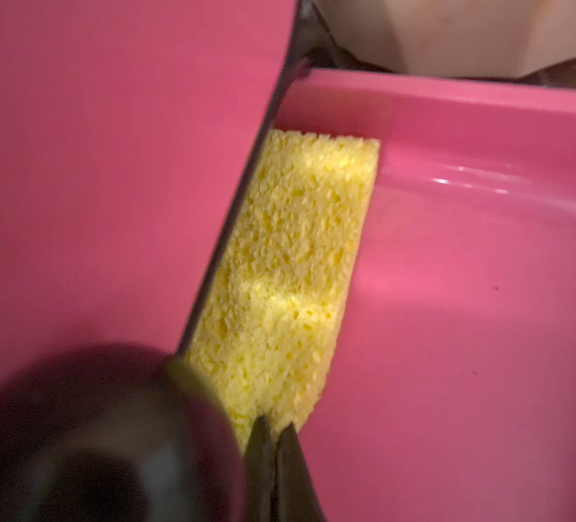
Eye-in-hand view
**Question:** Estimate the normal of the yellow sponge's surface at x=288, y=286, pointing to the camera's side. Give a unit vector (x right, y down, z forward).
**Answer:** [-0.21, -0.22, -0.95]

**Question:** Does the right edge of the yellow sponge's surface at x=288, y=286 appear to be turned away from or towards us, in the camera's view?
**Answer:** towards

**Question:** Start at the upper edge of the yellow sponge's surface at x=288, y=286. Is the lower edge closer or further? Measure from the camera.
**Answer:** closer

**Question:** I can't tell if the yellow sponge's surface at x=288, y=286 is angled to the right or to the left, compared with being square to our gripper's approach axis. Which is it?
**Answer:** left

